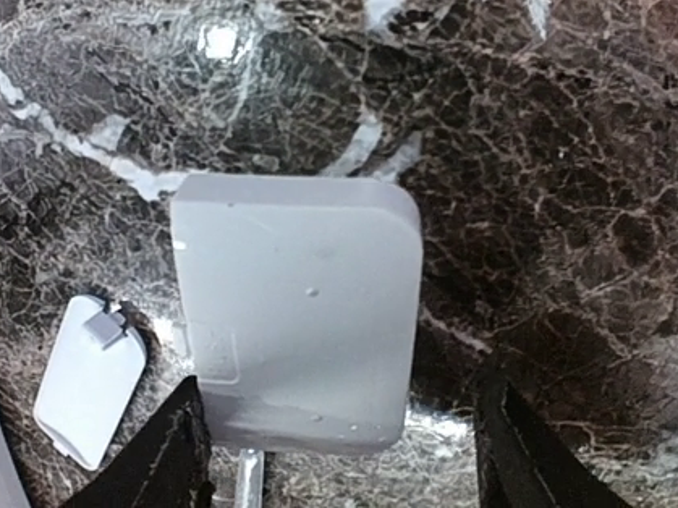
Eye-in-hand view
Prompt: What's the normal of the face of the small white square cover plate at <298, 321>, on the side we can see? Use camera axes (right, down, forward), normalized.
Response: x=-0.05, y=0.49, z=-0.87

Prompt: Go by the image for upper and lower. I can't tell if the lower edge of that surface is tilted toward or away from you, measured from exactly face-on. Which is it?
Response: Away.

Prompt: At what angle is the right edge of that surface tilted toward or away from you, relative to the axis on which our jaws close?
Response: Toward by 3°.

